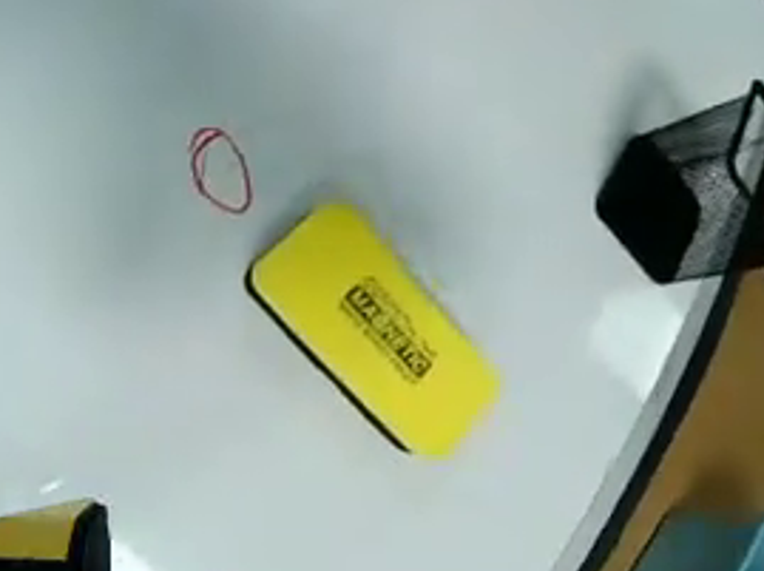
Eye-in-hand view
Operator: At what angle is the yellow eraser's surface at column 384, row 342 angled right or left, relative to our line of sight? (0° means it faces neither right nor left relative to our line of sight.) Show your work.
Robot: Normal (right, down, forward): x=0.37, y=-0.09, z=-0.93
Result: right by 22°
